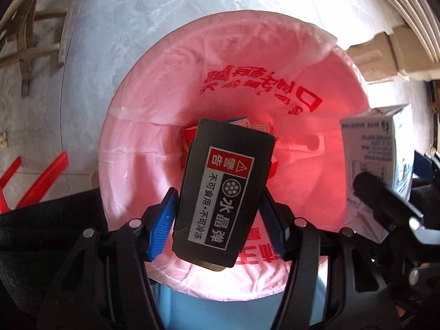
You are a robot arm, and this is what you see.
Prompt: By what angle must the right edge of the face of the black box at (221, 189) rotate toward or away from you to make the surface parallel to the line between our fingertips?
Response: turn it away from me by 7°

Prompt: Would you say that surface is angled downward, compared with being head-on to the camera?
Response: yes

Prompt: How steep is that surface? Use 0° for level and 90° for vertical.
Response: 15°

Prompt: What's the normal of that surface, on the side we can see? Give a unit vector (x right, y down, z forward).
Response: x=-0.11, y=0.14, z=-0.98

